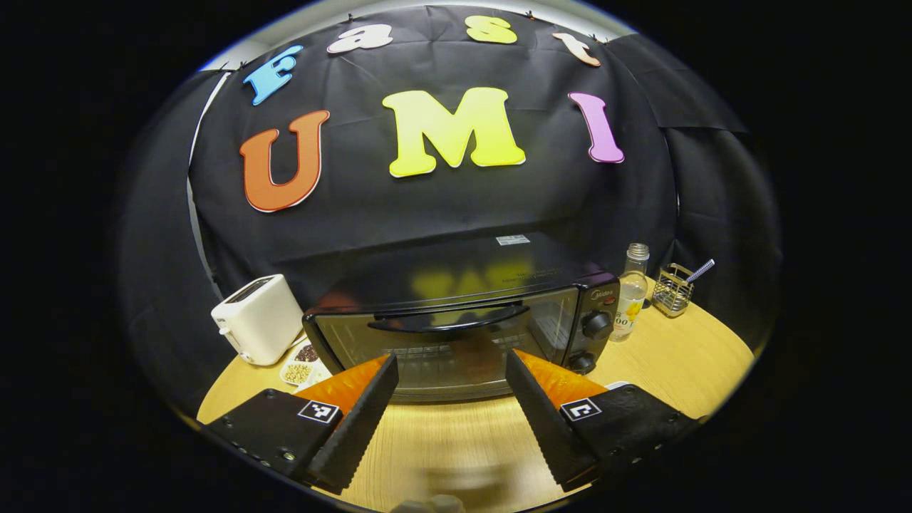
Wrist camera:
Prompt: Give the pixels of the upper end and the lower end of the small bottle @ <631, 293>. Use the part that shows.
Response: <638, 243> and <618, 342>

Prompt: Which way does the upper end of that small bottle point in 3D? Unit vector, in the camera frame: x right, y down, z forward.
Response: (-0.03, -0.99, -0.17)

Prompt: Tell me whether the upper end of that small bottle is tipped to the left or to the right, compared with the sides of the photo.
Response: To the right.

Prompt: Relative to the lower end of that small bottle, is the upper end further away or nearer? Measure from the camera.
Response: Nearer.

